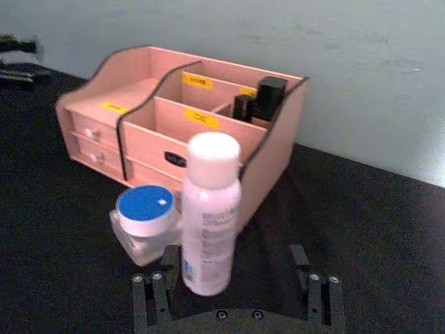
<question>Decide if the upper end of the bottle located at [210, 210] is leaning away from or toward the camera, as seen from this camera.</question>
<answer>Toward</answer>
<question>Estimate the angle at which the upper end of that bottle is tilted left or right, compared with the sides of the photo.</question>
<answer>2° right</answer>
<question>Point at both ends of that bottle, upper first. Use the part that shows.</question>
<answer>[214, 132] and [207, 296]</answer>
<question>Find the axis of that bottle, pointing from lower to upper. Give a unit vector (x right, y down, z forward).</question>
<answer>[0.05, -0.87, -0.49]</answer>
